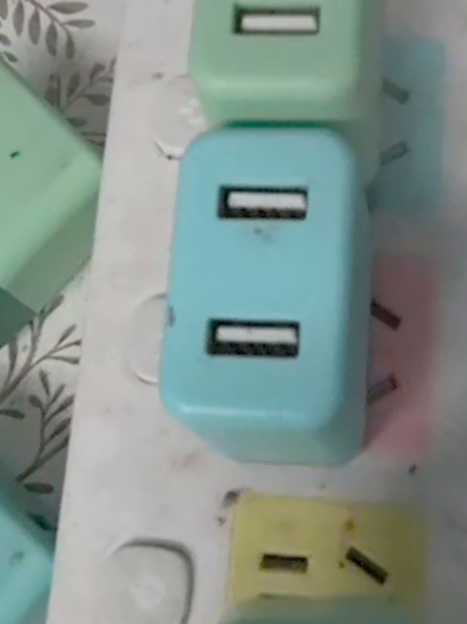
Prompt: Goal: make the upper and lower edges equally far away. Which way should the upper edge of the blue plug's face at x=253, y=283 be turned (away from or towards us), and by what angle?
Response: Turn it 15 degrees towards us

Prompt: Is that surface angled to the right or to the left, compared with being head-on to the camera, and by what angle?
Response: 9 degrees left

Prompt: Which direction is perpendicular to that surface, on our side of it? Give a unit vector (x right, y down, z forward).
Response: (-0.18, -0.23, -0.96)

